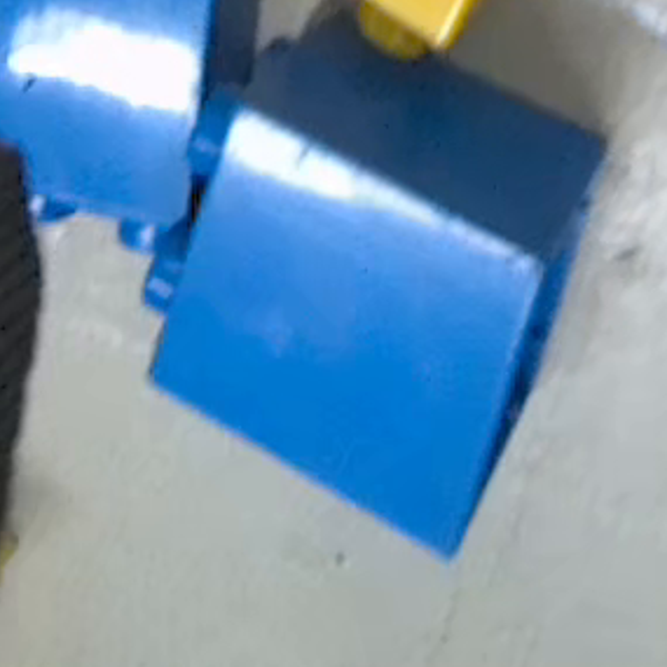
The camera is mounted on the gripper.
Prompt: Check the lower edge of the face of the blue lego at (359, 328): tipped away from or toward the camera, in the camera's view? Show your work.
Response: Normal (right, down, forward): (-0.35, 0.41, -0.84)
Result: Away from the camera

